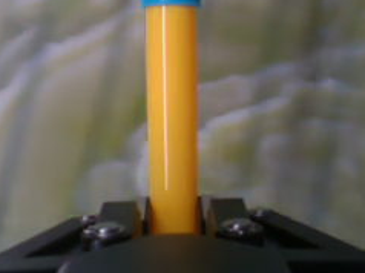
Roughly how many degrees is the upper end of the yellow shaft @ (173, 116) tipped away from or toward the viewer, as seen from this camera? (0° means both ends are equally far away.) toward by 2 deg
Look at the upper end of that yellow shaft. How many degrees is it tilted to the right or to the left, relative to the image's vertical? left by 1 deg
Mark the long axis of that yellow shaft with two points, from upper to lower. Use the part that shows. (171, 6) and (175, 233)
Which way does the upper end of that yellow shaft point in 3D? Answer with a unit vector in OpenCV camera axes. x=-0.02, y=-1.00, z=-0.07
